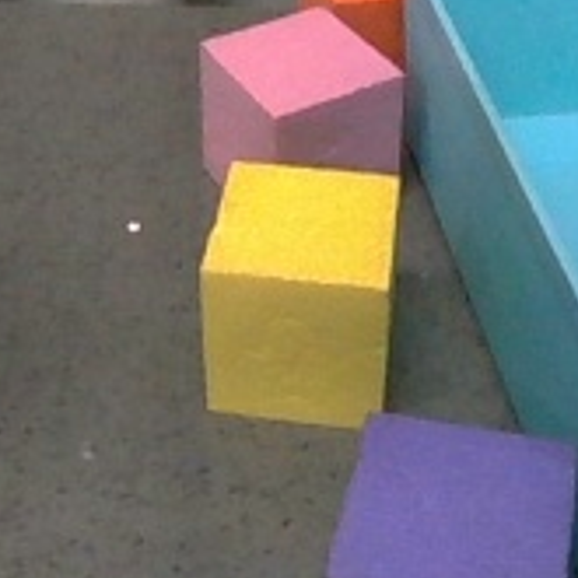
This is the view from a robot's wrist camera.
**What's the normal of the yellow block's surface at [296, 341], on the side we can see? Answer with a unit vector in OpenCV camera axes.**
[-0.14, 0.68, -0.72]

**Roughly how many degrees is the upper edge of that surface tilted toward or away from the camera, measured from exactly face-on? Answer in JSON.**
{"direction": "toward", "degrees": 46}

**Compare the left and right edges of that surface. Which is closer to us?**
Right.

